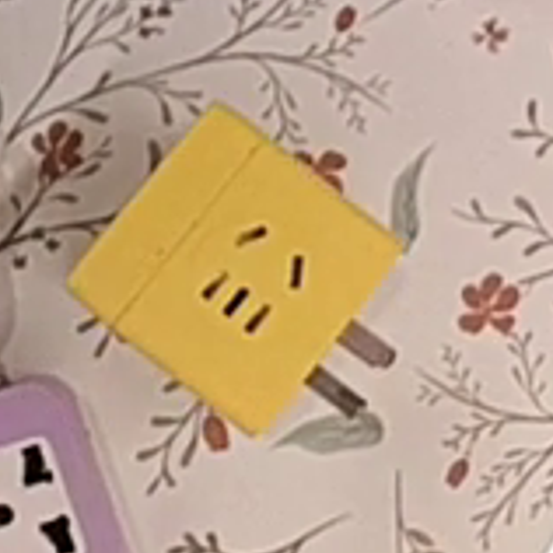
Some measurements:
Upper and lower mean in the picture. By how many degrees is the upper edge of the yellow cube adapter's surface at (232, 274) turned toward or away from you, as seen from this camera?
Away by 4°.
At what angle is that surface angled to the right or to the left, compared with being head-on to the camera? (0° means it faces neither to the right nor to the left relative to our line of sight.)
Right by 5°.
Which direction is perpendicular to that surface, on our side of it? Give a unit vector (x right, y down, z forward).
(0.12, -0.06, -0.99)
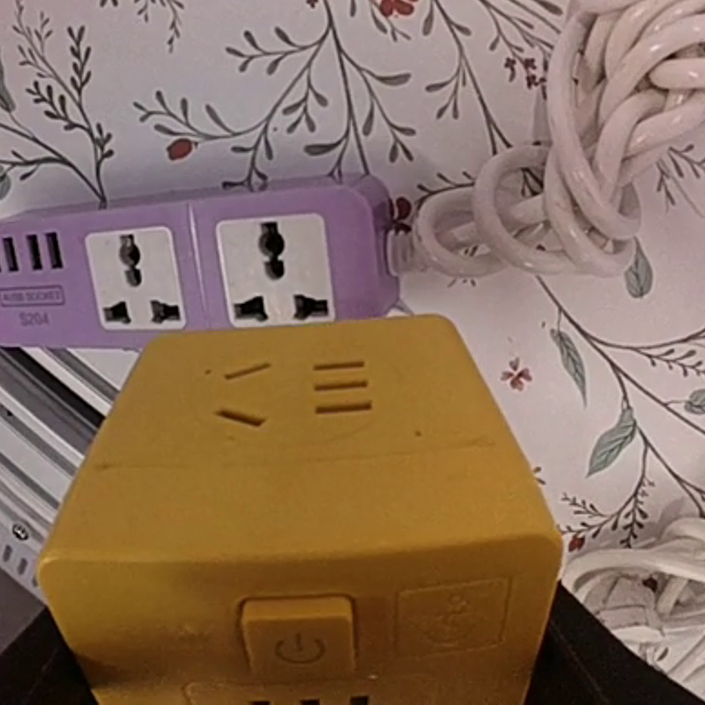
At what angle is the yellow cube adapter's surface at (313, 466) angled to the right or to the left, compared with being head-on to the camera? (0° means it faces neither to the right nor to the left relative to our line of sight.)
Left by 5°.
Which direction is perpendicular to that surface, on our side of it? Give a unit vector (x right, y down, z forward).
(-0.03, -0.87, -0.49)
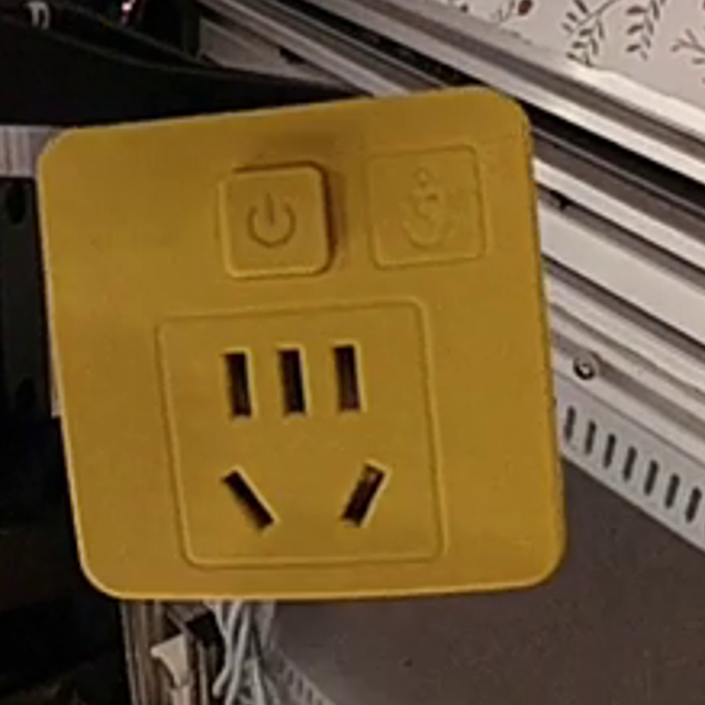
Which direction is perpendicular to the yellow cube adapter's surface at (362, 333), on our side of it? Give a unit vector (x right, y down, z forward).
(-0.15, 0.17, -0.98)
